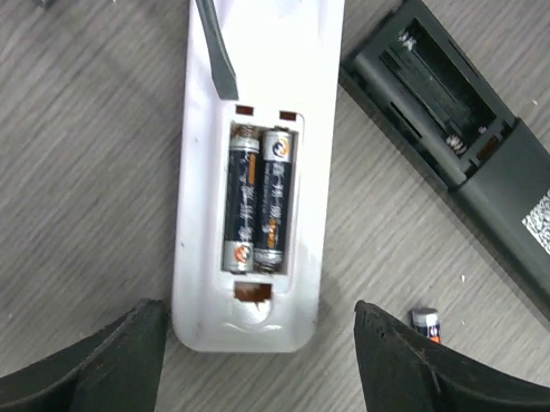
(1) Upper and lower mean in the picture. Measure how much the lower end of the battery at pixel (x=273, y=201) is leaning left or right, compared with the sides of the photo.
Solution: Left by 6°
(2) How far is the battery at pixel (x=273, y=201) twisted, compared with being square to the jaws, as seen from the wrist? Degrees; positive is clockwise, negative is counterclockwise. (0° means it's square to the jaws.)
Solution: 8
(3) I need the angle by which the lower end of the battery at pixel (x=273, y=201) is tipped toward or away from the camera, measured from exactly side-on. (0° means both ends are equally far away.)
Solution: Away by 1°
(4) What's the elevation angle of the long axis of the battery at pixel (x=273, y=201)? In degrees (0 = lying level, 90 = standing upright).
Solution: 3°
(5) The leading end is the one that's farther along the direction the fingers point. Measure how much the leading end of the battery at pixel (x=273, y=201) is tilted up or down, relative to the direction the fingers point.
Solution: Up by 48°
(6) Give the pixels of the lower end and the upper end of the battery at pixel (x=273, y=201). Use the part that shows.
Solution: (x=266, y=271) and (x=281, y=129)
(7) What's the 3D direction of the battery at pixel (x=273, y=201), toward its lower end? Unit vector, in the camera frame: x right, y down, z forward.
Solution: [-0.10, 0.99, 0.02]
